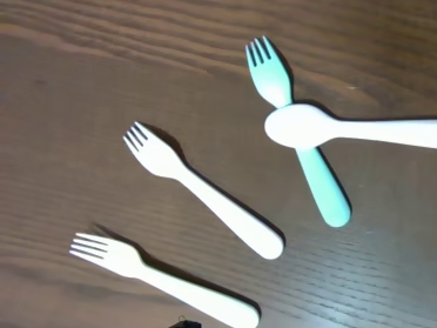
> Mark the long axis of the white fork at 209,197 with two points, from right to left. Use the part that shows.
281,253 and 126,131
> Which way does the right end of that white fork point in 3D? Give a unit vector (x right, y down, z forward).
(0.71, 0.59, -0.37)
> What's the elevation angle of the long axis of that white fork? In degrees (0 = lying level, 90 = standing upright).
0°
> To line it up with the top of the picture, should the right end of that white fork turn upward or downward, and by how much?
Turn it 38° up
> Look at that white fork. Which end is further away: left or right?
Left
